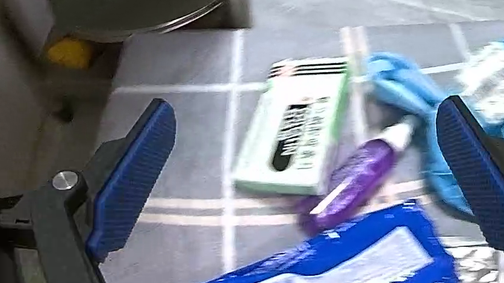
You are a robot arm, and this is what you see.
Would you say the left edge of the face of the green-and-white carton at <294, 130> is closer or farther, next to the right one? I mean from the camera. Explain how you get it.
Normal (right, down, forward): [-0.40, -0.55, -0.74]
Result: Farther

